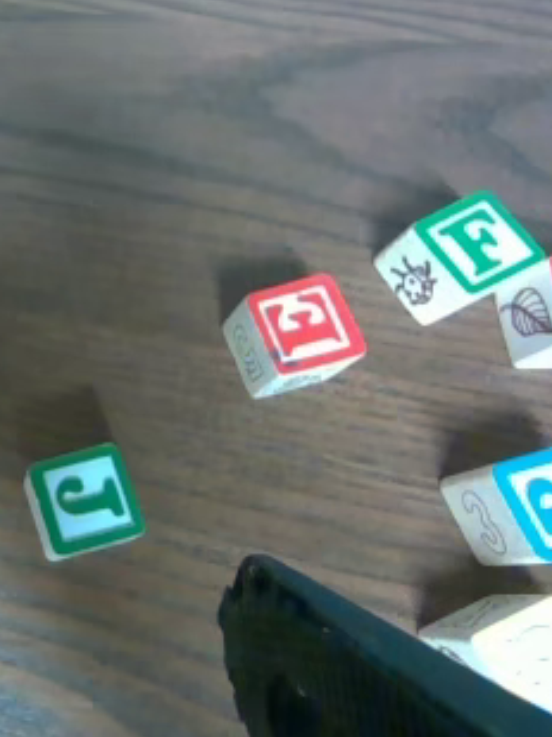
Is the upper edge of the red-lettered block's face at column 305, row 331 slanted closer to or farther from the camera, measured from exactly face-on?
Farther
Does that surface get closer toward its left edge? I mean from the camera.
Yes
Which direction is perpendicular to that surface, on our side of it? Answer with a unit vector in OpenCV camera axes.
x=0.29, y=-0.29, z=-0.91
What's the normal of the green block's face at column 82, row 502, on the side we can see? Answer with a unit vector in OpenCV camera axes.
x=0.31, y=-0.29, z=-0.91
